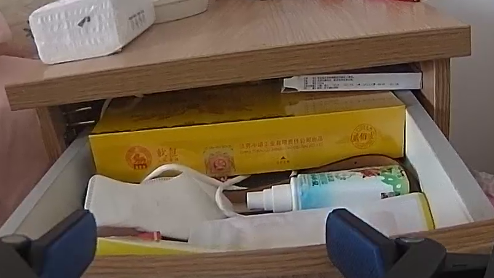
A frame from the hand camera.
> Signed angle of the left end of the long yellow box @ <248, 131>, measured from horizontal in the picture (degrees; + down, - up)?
3
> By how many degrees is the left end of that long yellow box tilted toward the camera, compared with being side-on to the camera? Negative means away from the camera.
-2
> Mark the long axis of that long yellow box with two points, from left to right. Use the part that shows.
<89, 137> and <406, 122>
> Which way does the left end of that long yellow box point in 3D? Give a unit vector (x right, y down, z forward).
[-1.00, 0.05, 0.04]
